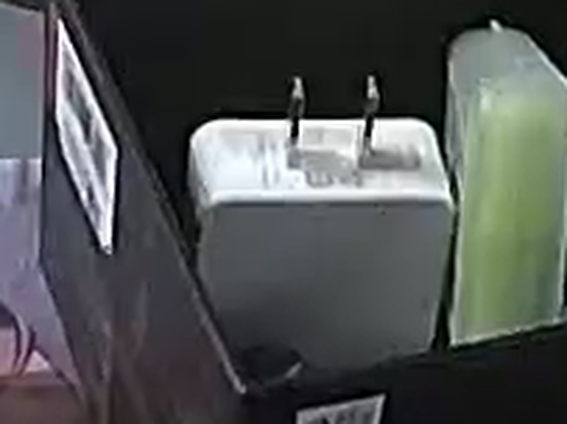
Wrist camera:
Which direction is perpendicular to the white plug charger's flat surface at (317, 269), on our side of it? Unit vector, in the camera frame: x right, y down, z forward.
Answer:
[0.11, 0.55, -0.83]
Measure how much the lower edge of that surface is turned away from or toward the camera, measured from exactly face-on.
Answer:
36° away from the camera
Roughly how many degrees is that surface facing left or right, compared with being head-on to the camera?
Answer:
9° right
